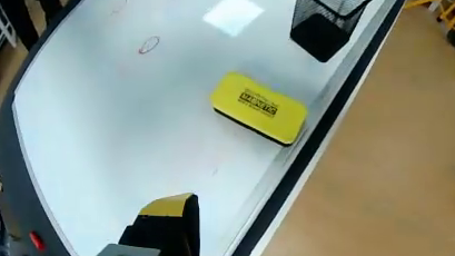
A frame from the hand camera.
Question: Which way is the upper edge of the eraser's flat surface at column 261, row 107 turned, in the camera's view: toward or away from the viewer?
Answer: Away

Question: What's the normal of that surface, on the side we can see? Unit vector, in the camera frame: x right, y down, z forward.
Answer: x=-0.19, y=-0.28, z=-0.94

